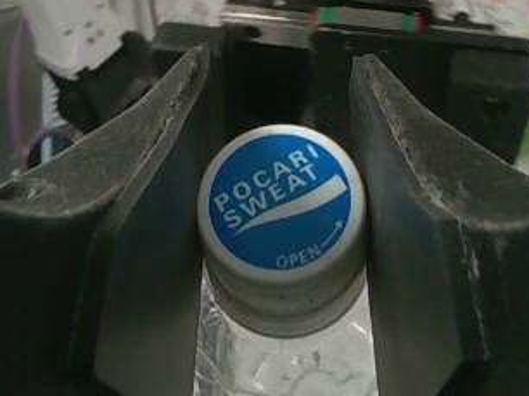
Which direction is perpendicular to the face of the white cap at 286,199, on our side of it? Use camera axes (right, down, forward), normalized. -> (-0.12, -0.36, -0.92)
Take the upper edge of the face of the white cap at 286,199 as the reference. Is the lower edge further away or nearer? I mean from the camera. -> nearer
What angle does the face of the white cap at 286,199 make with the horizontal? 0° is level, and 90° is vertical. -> 8 degrees
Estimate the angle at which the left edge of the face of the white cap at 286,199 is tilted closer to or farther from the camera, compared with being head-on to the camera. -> farther from the camera by 6 degrees
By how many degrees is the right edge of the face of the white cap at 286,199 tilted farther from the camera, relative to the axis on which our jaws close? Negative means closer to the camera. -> -5
